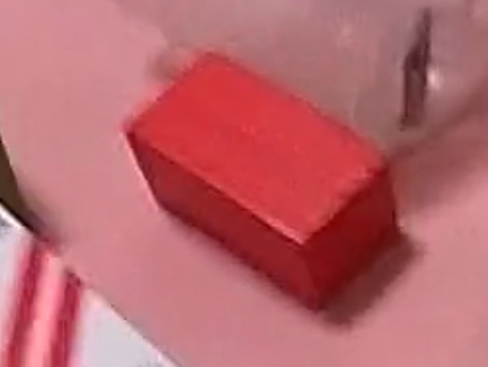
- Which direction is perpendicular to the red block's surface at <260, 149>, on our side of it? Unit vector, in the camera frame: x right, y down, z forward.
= x=-0.21, y=-0.58, z=-0.79
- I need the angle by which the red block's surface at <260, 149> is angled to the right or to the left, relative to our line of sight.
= Left by 14 degrees
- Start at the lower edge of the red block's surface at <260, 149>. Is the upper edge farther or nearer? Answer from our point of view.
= Farther
